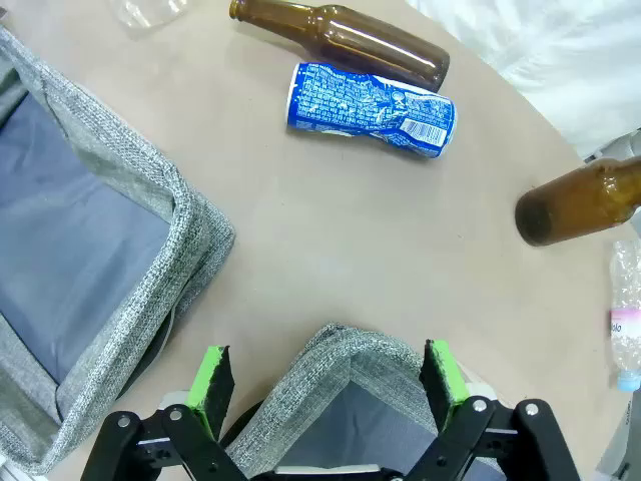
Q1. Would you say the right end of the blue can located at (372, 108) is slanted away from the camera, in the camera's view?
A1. Yes

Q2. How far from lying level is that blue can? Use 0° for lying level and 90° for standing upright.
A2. 0 degrees

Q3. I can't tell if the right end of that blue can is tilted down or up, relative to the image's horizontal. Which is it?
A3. Down

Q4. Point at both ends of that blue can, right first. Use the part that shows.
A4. (453, 132) and (290, 90)

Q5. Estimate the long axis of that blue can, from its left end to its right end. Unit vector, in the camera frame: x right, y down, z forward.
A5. x=0.98, y=0.18, z=0.12

